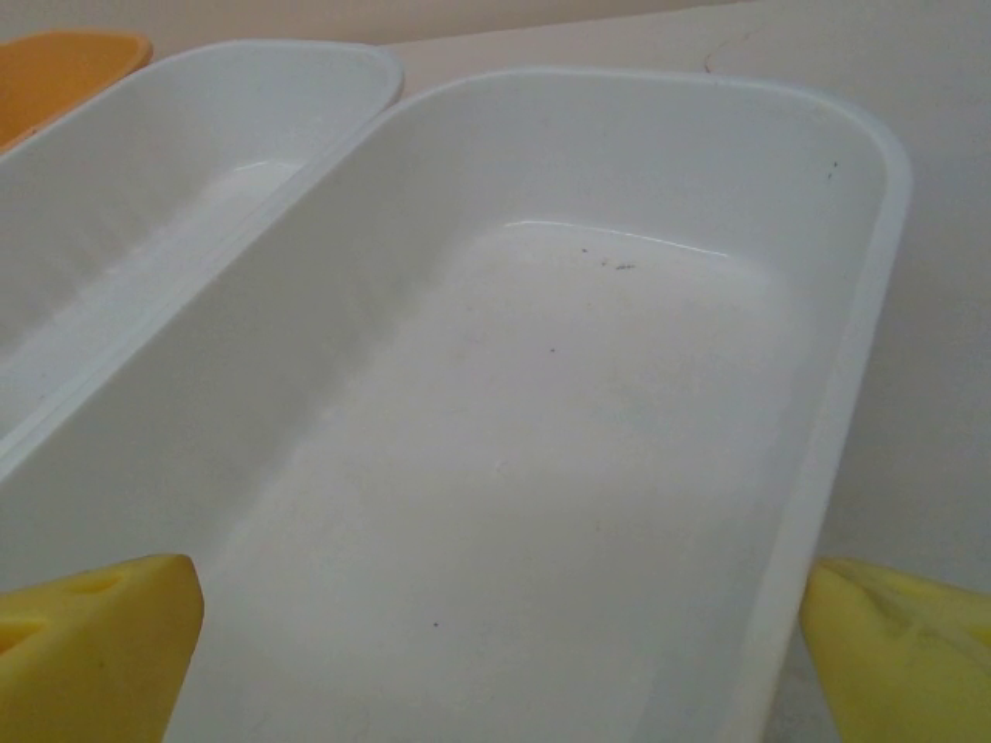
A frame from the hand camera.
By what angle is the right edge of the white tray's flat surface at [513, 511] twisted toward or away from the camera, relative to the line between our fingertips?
11° toward
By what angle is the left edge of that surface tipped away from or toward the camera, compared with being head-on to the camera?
11° away
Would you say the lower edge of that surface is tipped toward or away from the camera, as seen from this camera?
toward
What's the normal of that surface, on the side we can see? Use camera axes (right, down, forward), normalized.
(-0.19, -0.61, -0.77)
